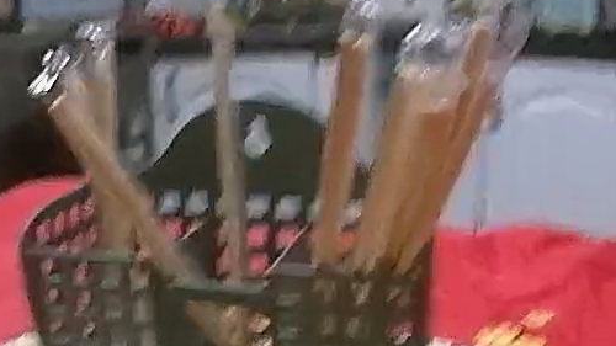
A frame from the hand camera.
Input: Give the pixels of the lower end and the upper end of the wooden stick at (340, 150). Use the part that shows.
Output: (322, 267) and (359, 33)
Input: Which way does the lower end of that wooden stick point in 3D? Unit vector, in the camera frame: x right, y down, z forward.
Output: (-0.13, 0.92, 0.36)
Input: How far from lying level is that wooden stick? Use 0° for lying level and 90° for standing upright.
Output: 78 degrees
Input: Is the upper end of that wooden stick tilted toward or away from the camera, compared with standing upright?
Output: toward
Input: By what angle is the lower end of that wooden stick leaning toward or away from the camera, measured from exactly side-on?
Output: away by 20 degrees
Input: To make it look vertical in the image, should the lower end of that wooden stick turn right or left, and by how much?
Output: turn it right by 9 degrees
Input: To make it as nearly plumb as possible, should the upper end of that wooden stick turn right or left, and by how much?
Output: turn it left by 9 degrees
